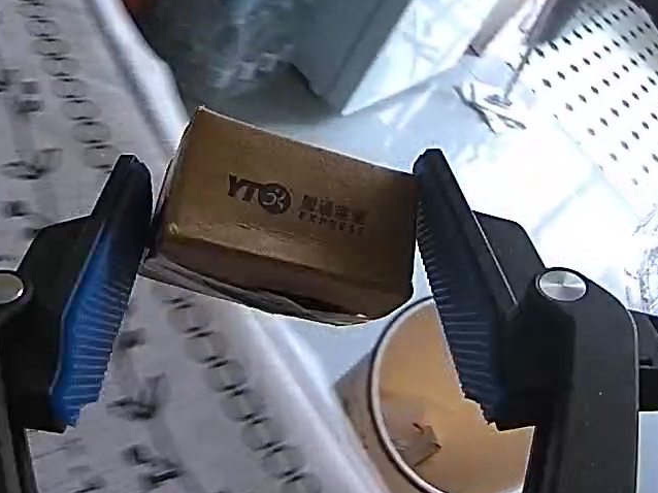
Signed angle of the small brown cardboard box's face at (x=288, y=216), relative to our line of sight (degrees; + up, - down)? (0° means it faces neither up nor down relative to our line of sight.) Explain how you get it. Normal (right, down, forward): (0.34, -0.25, -0.91)
Result: 17
